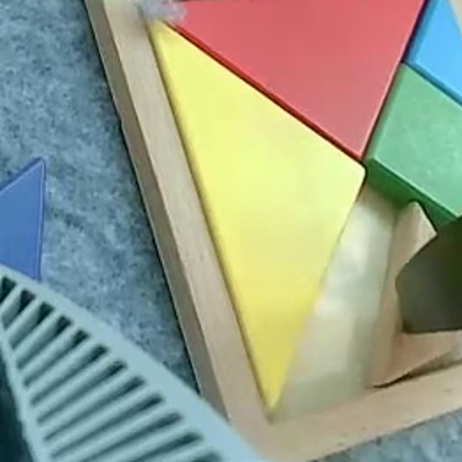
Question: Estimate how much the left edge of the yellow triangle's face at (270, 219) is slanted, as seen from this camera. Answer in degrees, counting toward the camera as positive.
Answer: 34

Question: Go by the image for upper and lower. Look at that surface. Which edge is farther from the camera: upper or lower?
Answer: the upper edge

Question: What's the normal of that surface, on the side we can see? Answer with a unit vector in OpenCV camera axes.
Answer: [0.51, -0.23, -0.83]

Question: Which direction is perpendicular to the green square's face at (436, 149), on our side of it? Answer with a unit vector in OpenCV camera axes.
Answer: [0.51, -0.31, -0.80]

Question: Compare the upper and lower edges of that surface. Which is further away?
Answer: the upper edge

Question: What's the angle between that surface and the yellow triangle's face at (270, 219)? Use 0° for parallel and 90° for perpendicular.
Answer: 5 degrees

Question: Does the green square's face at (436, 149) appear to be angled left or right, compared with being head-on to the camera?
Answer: right

